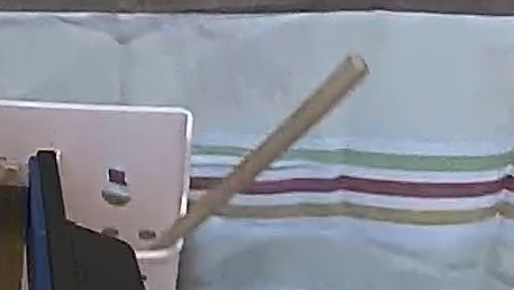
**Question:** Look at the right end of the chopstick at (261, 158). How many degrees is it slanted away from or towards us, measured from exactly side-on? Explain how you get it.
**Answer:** Ends: right (363, 60); left (153, 250)
Axis, left to right (right, down, forward): [0.56, -0.51, -0.65]
Result: towards by 43 deg

